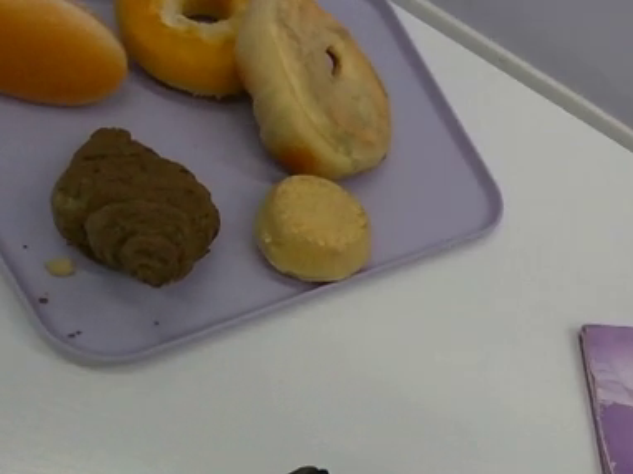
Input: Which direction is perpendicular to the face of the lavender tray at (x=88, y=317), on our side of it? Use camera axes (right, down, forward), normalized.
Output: [0.24, -0.49, -0.84]
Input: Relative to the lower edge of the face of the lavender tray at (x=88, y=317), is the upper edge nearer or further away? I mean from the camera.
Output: further away
